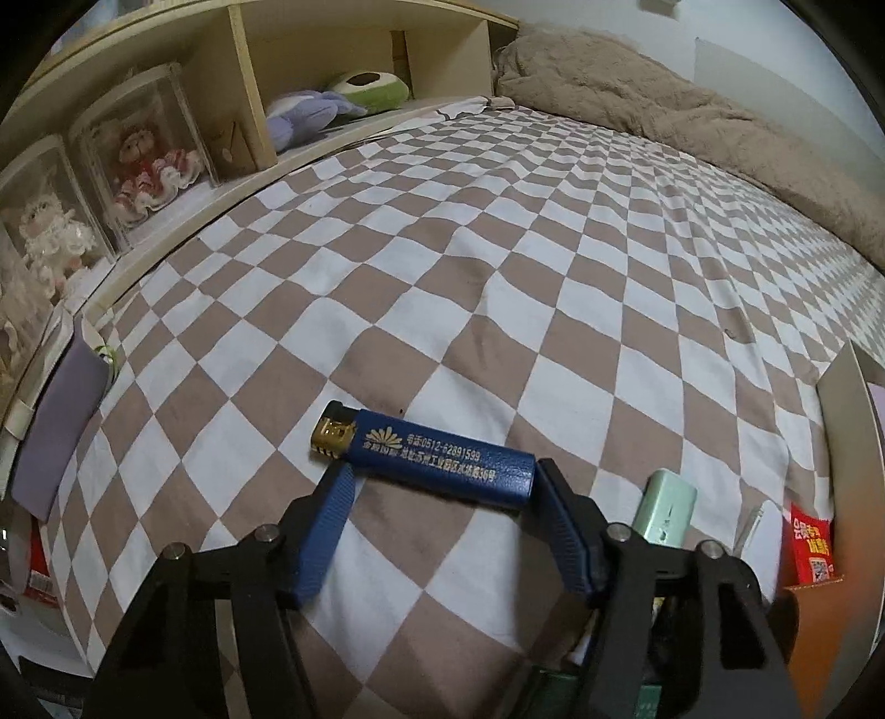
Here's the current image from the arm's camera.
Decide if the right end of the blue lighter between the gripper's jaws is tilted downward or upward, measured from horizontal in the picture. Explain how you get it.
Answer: Ends: right x=531, y=487; left x=315, y=422
Result: Down.
